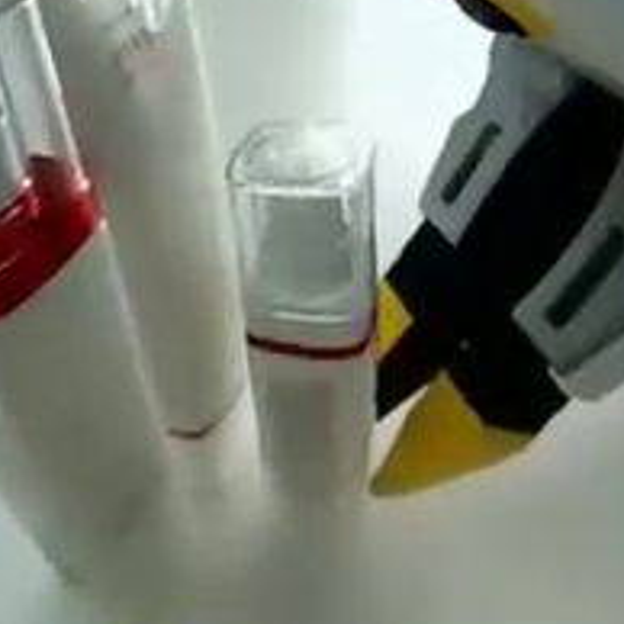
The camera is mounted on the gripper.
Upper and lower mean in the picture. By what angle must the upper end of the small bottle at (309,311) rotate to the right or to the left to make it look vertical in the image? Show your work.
Ends: upper (295,122); lower (318,500)
Result: turn it to the right by 4 deg

